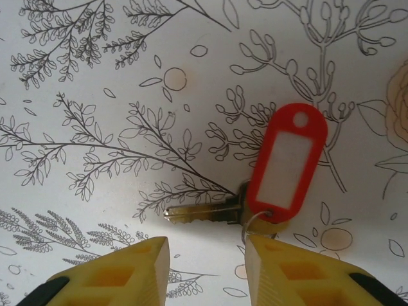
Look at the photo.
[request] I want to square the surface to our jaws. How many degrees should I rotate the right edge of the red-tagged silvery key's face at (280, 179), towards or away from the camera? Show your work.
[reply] Normal (right, down, forward): x=-0.09, y=0.19, z=-0.98
Line between the fingertips: x=1.00, y=-0.02, z=0.00
Result: turn it 5° away from the camera
